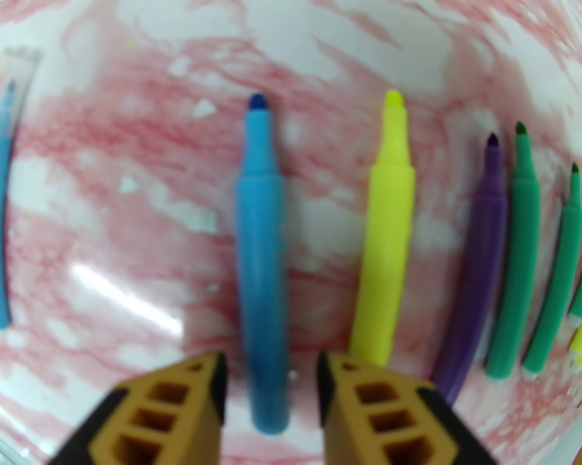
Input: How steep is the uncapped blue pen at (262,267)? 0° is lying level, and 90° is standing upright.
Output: 4 deg.
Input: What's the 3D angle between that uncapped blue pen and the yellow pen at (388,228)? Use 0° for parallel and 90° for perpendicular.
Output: 7 deg.
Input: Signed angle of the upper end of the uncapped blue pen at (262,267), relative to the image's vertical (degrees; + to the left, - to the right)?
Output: 2
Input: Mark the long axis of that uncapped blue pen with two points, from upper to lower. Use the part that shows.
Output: (257,94) and (270,434)
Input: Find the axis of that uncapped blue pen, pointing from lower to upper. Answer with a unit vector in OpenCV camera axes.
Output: (-0.03, -1.00, -0.07)
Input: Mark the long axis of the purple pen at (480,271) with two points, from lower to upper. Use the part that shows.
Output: (436,402) and (494,133)
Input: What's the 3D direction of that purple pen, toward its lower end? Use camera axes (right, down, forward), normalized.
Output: (-0.15, 0.98, 0.09)
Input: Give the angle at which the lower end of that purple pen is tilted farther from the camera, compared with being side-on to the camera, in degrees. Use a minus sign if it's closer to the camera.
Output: 7
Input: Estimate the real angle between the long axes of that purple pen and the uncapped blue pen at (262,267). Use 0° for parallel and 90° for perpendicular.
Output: 10 deg.
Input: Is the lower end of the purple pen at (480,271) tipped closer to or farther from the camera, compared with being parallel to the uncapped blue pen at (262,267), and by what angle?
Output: 5 deg closer.
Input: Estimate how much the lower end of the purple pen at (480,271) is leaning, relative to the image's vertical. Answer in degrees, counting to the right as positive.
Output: -12
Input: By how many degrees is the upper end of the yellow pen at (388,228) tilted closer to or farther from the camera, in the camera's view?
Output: 2 deg closer.
